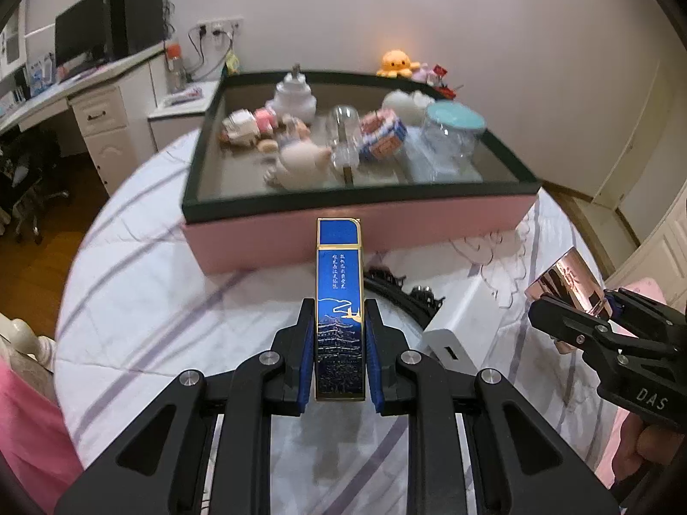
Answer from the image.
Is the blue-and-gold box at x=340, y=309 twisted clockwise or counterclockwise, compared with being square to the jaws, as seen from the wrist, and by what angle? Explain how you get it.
Ends: upper x=340, y=218; lower x=339, y=400
Axis, lower to upper (right, down, forward): (0.00, -0.98, 0.22)
Fingers: (-0.04, -0.33, 0.94)
Result: 0°
